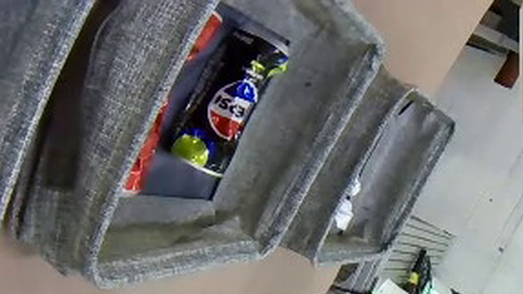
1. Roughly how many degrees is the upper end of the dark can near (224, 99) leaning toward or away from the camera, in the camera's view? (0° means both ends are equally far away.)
away by 3°
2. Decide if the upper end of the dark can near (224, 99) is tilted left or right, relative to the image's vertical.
right
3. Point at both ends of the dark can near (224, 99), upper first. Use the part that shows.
(261, 36) and (189, 163)
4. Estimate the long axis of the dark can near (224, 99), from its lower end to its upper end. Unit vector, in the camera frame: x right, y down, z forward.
x=0.47, y=-0.89, z=0.02
